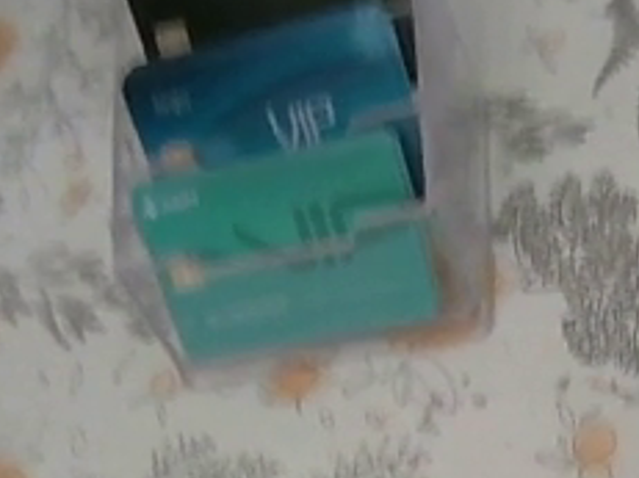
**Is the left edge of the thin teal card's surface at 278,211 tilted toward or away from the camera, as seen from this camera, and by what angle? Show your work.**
Normal (right, down, forward): x=-0.35, y=0.14, z=-0.93
Result: Away from the camera by 23 degrees.

